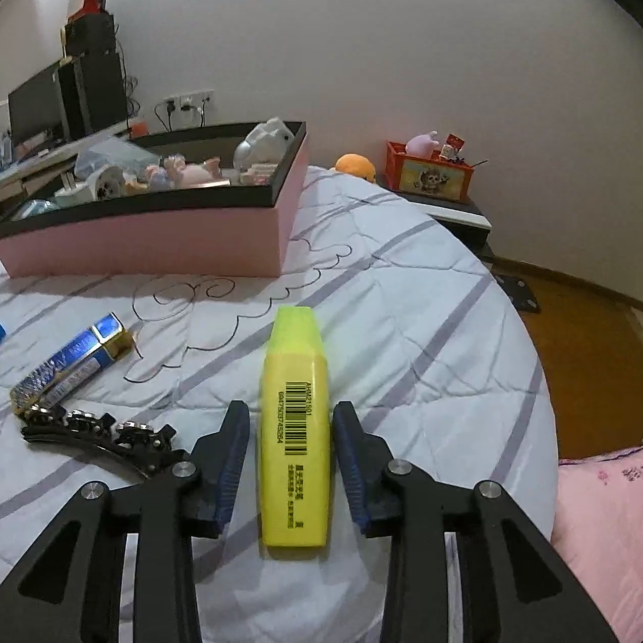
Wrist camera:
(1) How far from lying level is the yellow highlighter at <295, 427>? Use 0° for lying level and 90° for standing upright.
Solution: 9°
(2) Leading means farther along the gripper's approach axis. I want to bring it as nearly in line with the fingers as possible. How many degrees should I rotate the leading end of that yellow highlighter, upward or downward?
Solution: Turn it down by 42°
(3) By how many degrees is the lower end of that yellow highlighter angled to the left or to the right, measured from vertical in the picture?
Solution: Left by 1°
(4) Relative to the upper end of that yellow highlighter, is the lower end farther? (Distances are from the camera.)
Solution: No
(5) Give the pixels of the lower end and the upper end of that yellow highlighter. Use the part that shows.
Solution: <293, 547> and <296, 306>
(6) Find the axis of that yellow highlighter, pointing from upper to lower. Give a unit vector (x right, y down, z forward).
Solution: [0.04, 0.81, -0.58]
